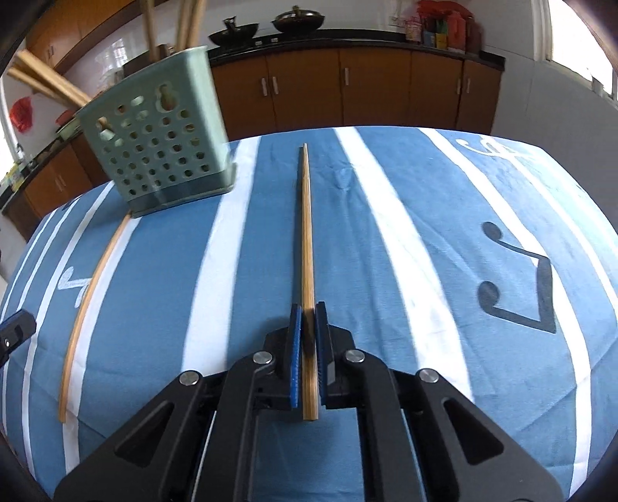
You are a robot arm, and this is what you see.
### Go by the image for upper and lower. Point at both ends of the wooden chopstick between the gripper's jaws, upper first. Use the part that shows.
(305, 143) and (310, 420)

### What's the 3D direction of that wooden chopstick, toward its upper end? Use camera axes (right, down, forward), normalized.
(-0.02, -0.76, 0.65)

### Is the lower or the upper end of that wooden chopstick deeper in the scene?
Upper.

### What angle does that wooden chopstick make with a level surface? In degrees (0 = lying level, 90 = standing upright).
0 degrees.

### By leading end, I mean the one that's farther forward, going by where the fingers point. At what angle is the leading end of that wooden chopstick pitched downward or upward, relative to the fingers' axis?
35 degrees up.

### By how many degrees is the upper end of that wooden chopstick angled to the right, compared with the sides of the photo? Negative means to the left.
-1

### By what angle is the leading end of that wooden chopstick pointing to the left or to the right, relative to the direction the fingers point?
1 degree left.

